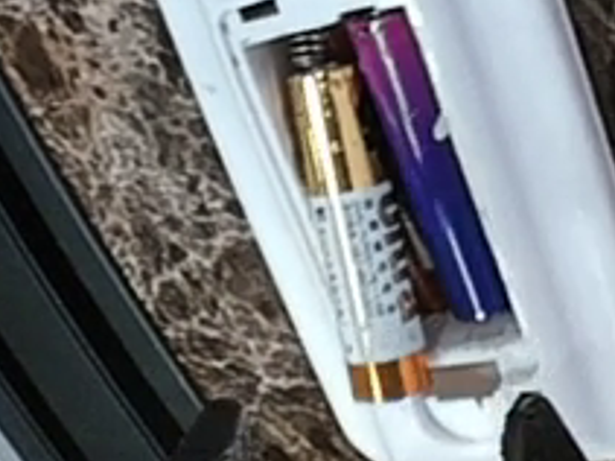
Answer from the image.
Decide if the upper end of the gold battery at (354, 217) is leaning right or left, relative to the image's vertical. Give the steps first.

Ends: upper (309, 34); lower (401, 399)
Result: Left.

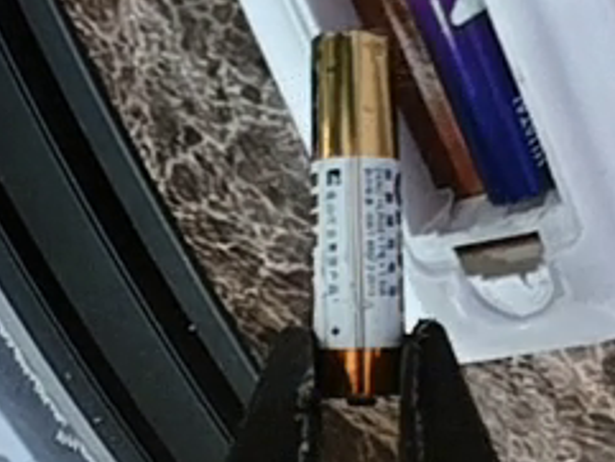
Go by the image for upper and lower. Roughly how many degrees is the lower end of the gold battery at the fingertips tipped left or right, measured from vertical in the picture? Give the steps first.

Ends: lower (362, 399); upper (352, 31)
Result: Right by 2 deg.

